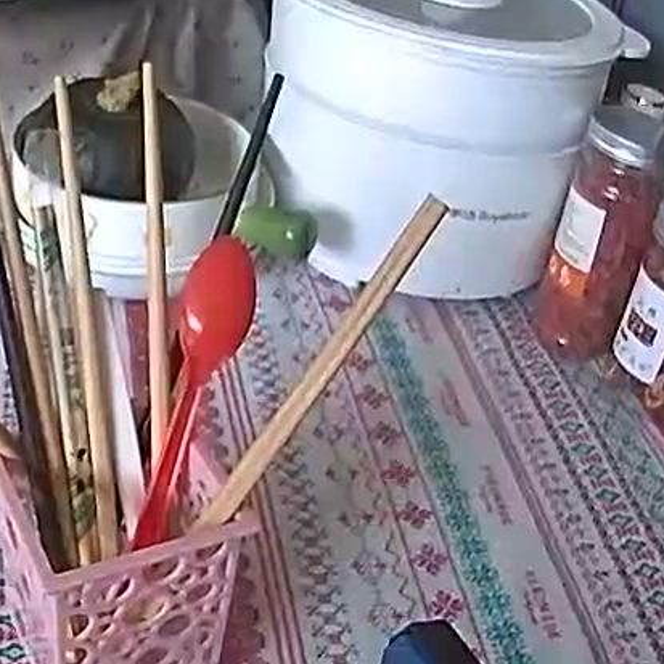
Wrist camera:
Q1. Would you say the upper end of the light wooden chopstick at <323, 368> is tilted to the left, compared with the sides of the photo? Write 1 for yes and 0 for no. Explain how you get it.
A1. Ends: upper <438, 198>; lower <202, 533>
Result: 0

